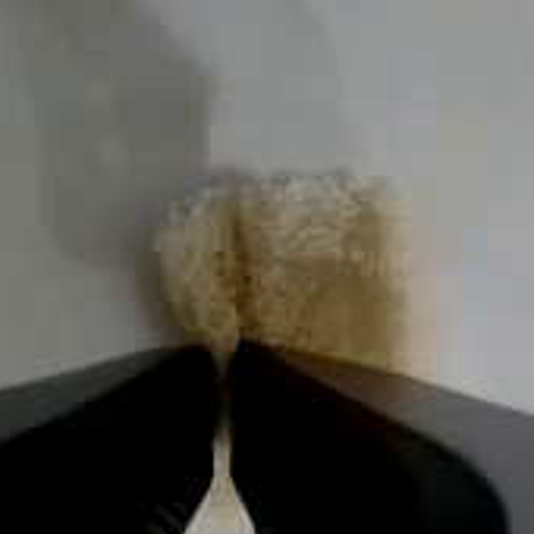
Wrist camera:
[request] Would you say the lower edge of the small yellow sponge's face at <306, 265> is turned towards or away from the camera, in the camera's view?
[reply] away
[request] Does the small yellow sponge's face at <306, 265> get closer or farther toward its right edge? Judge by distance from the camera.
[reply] farther
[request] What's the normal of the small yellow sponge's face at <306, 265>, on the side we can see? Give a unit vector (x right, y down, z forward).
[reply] [0.24, 0.30, -0.93]
